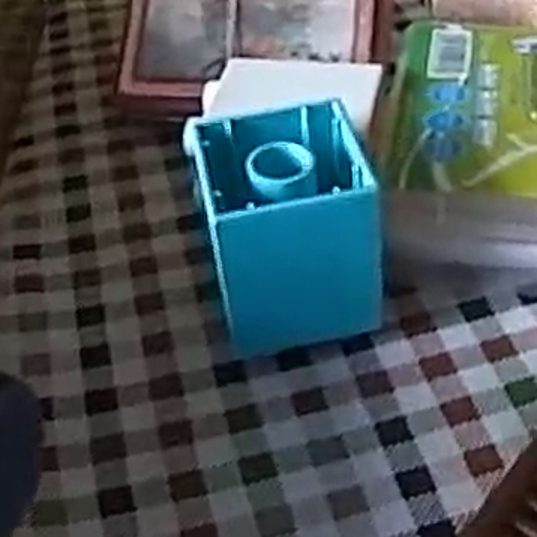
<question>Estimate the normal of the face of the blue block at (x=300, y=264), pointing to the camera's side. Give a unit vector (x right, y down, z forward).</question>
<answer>x=0.19, y=0.66, z=-0.73</answer>
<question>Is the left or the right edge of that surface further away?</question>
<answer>The right edge.</answer>
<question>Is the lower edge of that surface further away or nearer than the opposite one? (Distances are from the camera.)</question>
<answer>Further away.</answer>
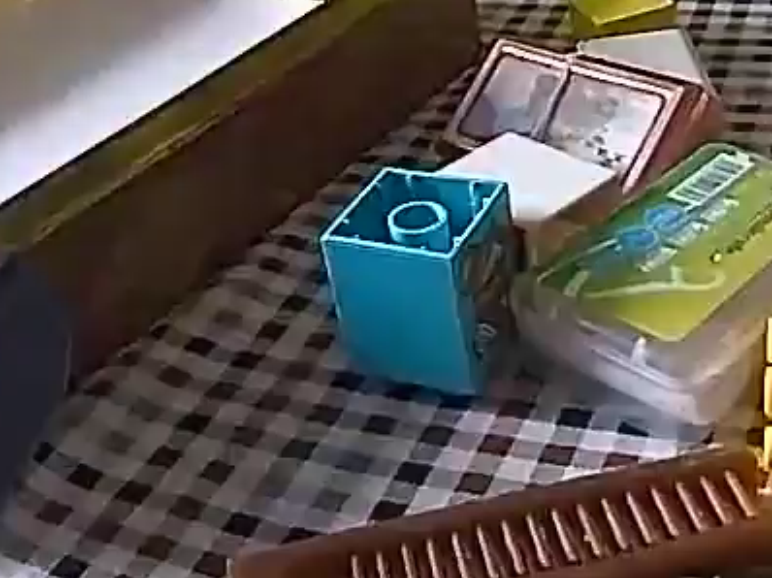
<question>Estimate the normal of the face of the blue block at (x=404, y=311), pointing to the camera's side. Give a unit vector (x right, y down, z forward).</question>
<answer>x=-0.44, y=0.57, z=-0.69</answer>
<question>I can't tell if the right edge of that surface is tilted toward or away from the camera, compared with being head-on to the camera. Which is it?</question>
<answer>Toward the camera.</answer>
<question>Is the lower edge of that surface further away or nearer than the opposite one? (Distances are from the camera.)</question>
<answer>Further away.</answer>
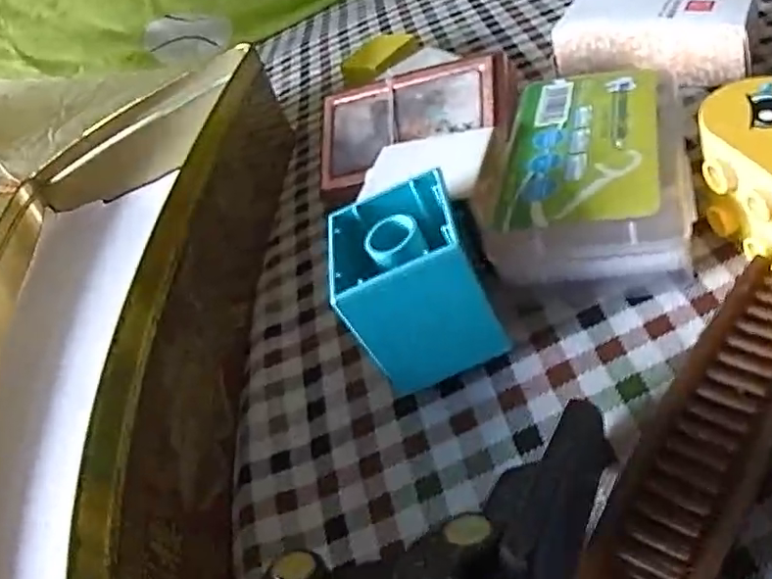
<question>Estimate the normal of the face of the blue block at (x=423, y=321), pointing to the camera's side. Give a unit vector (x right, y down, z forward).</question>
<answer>x=0.09, y=0.67, z=-0.74</answer>
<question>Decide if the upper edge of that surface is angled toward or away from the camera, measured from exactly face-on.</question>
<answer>Toward the camera.</answer>
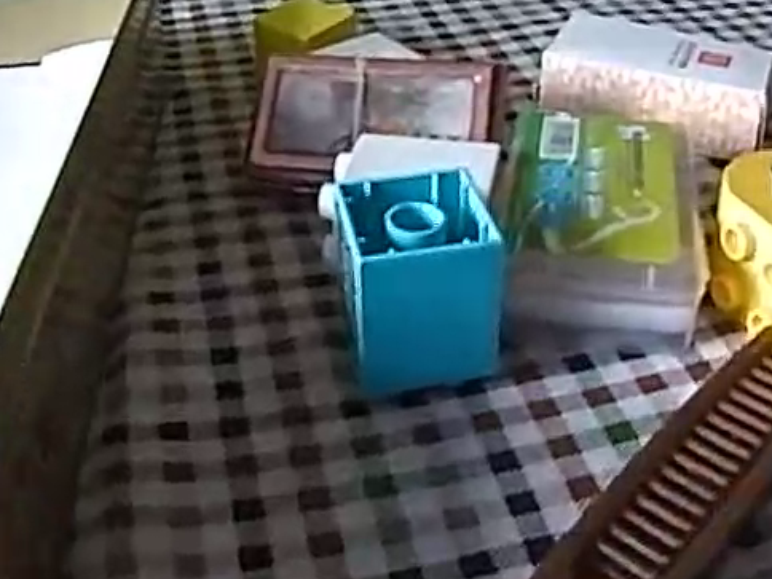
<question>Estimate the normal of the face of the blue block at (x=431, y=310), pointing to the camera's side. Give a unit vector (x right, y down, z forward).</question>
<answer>x=0.20, y=0.59, z=-0.78</answer>
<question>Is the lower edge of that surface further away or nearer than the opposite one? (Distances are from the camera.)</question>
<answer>Further away.</answer>
